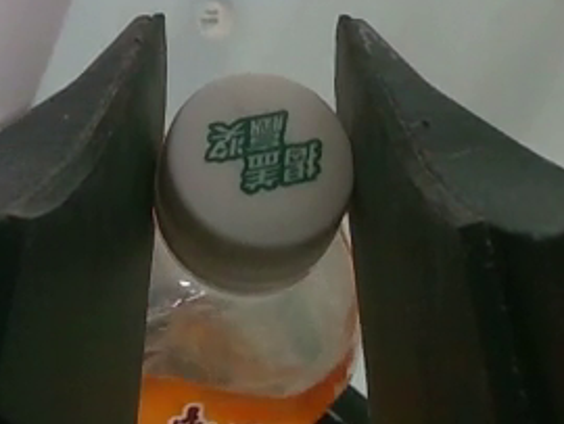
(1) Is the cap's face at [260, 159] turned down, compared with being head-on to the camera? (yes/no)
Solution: no
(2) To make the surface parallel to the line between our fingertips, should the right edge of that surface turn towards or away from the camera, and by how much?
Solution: turn it 2° towards the camera
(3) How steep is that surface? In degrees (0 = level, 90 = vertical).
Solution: 48°
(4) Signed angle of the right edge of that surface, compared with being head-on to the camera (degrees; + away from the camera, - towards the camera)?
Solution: 1
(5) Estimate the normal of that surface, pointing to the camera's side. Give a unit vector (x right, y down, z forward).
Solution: [0.04, -0.41, -0.91]
